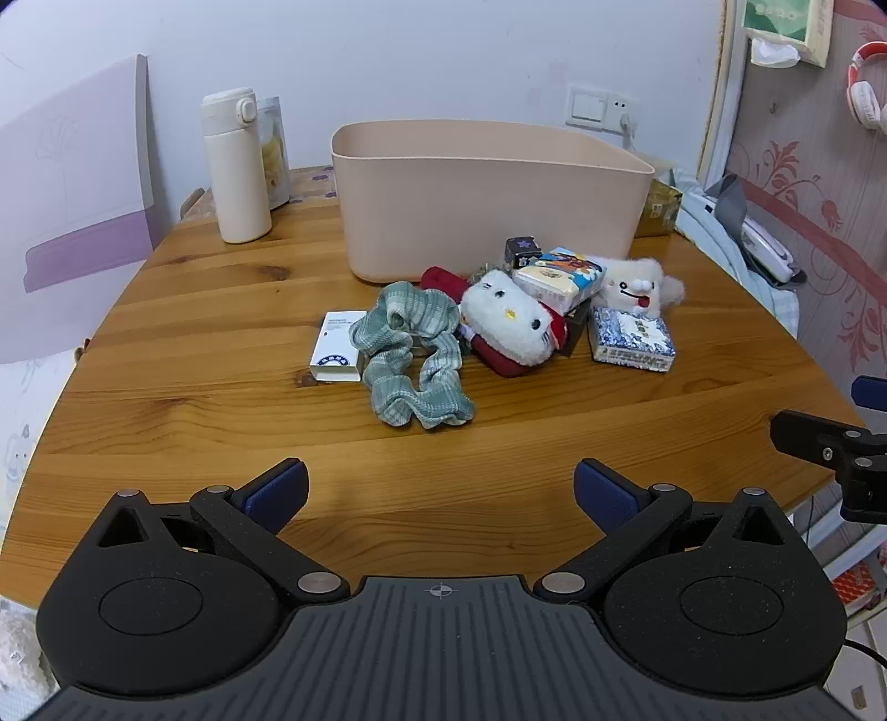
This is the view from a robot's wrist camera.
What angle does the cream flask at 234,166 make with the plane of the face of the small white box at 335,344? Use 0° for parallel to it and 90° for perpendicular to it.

88 degrees

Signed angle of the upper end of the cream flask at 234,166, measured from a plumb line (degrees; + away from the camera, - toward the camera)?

-2

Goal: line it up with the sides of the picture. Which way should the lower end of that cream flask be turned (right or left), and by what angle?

turn it left by 11 degrees

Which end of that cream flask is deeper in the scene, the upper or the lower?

the lower end

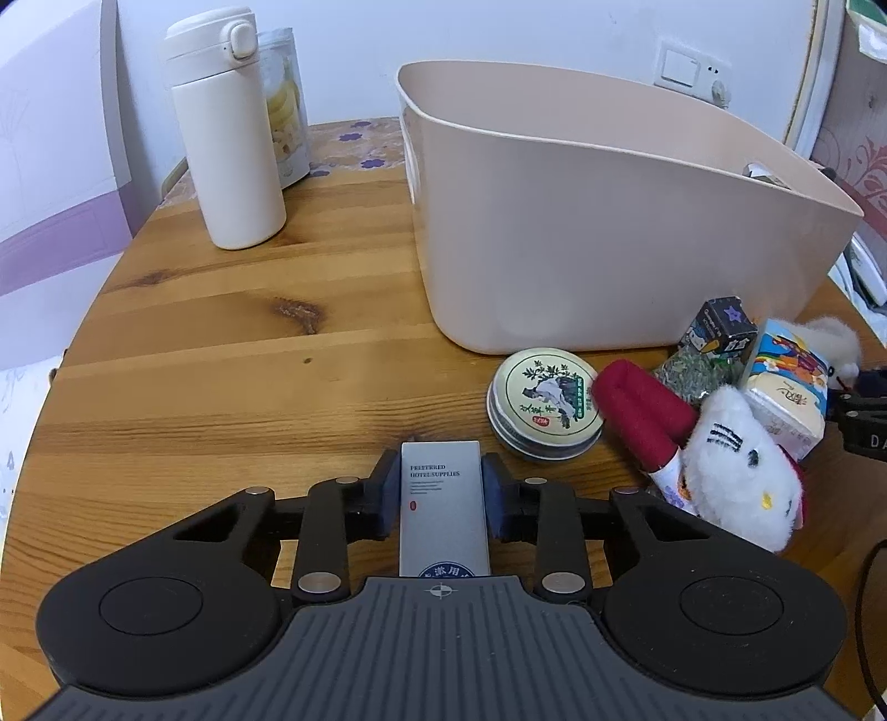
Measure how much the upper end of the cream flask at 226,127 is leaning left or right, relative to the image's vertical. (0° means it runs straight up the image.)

left by 12 degrees

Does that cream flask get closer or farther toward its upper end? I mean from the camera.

closer

